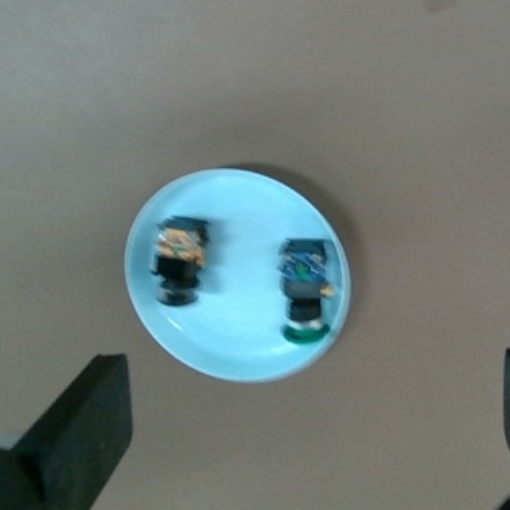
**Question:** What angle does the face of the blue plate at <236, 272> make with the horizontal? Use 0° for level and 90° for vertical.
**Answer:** 1 degree

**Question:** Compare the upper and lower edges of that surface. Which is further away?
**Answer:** lower

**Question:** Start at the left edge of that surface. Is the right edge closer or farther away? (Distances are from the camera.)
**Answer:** closer

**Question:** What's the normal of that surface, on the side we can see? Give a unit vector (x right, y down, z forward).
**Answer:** (-0.26, 0.38, -0.89)

